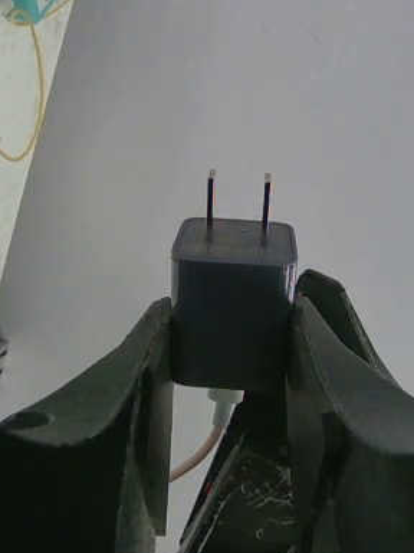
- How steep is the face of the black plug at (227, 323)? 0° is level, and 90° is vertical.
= 82°
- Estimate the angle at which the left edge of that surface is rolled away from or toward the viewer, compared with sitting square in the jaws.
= 0°
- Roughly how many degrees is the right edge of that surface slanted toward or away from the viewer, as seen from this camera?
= Toward the viewer by 1°
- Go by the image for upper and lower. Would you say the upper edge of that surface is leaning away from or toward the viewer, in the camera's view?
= Toward the viewer
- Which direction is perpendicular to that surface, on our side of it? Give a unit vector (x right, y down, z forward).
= (-0.05, 0.41, -0.91)
